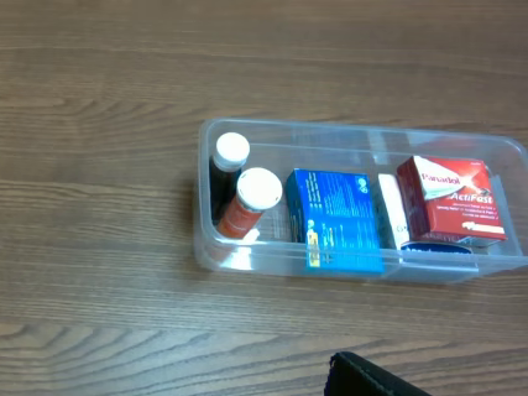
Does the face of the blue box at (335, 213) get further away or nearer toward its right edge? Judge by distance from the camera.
Further away.

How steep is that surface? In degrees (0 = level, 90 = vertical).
1 degree.

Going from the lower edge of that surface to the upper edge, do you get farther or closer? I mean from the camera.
Farther.

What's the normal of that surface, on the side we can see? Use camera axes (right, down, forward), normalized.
[0.34, -0.46, -0.82]

